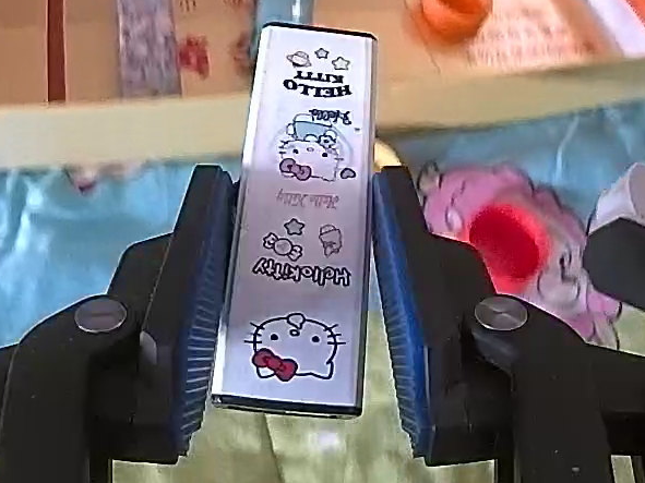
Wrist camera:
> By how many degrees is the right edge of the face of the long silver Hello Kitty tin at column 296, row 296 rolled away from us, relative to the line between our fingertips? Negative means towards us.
2
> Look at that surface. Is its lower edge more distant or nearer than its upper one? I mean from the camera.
nearer
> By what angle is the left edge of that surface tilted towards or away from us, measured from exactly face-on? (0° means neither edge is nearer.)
towards us by 3 degrees
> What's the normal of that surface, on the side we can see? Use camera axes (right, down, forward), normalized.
(0.08, -0.26, -0.96)
